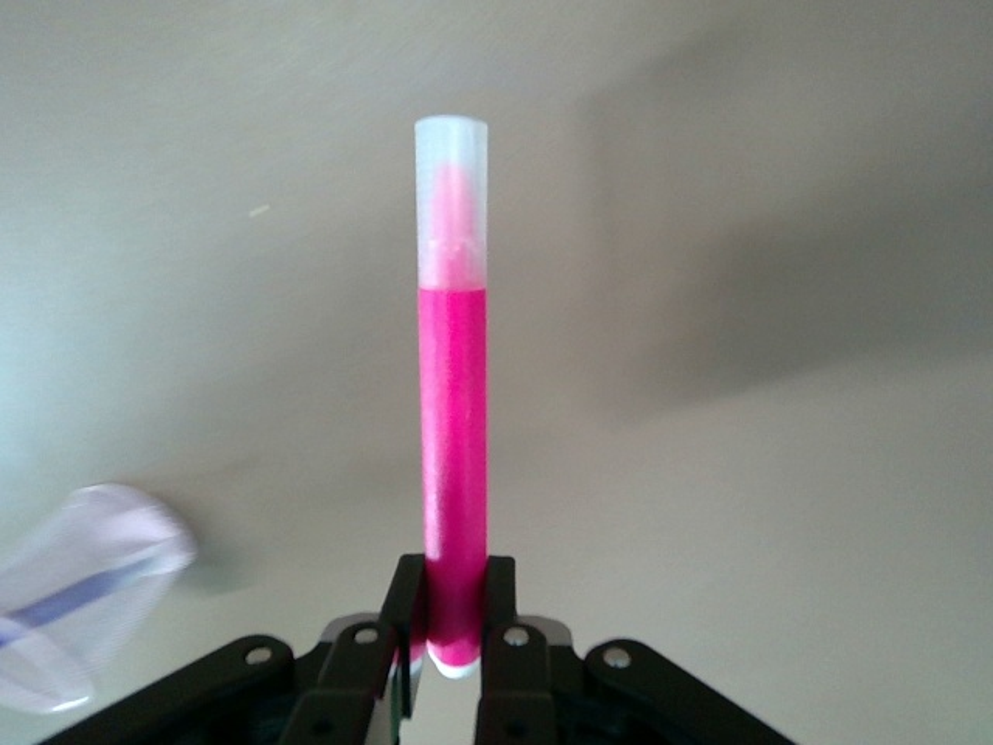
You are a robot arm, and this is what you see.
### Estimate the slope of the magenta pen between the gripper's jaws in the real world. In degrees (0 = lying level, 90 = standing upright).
22 degrees.

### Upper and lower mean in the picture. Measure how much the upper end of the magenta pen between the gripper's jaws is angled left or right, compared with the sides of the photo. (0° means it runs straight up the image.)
Left by 1 degree.

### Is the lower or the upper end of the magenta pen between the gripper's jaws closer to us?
Upper.

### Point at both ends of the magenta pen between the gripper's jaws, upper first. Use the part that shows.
(x=451, y=116) and (x=457, y=677)

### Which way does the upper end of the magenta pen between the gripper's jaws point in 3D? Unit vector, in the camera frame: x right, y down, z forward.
(0.00, -0.98, -0.18)

